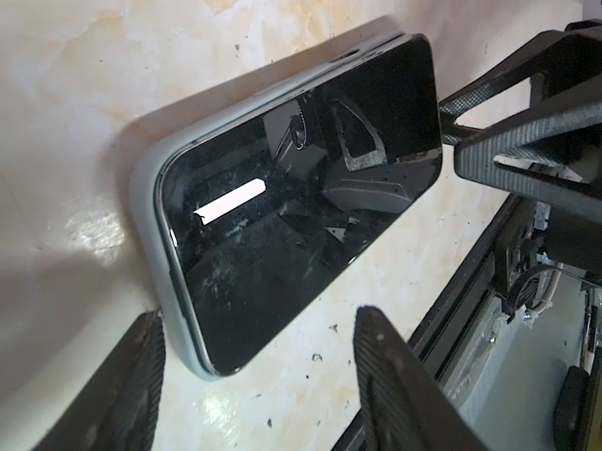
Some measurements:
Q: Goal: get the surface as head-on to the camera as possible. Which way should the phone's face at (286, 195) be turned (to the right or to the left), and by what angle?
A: Turn it to the left by 45 deg
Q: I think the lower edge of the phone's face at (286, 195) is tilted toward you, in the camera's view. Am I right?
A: No
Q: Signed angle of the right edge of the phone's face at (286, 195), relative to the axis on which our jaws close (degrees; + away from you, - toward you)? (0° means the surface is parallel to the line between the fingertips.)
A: 39
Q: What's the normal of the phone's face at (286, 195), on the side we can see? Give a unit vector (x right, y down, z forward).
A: [0.71, 0.25, -0.66]
